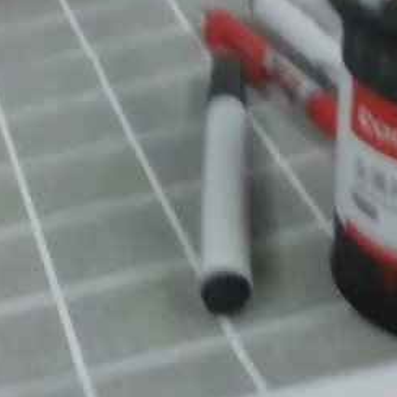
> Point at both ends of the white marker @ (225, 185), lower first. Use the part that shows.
(226, 312) and (225, 54)
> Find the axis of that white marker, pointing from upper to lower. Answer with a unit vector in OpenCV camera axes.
(-0.01, 0.61, -0.79)
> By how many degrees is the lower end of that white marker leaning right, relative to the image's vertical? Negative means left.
0
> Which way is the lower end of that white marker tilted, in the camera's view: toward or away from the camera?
toward the camera
